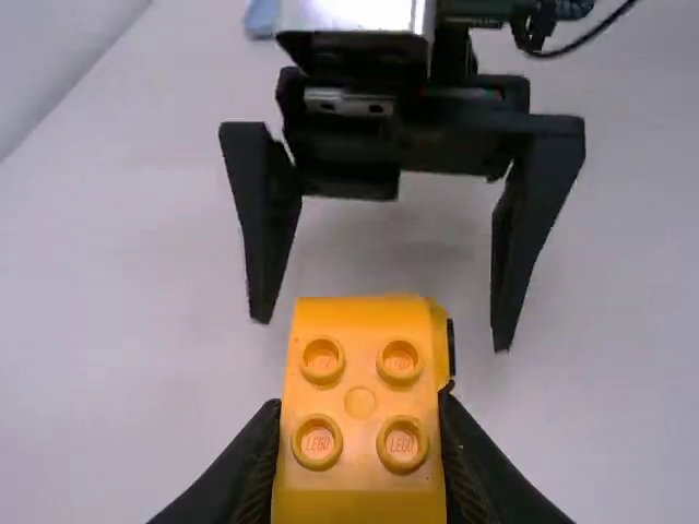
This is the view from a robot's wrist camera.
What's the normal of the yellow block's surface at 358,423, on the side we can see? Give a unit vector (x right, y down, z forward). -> x=-0.03, y=-0.53, z=-0.84
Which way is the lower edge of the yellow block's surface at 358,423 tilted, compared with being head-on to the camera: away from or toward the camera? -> Toward
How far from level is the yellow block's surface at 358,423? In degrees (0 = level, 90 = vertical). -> 11 degrees
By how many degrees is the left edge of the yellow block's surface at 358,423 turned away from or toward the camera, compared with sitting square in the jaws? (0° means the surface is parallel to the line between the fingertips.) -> 0 degrees
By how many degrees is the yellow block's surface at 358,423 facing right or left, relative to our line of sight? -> Left by 1 degree
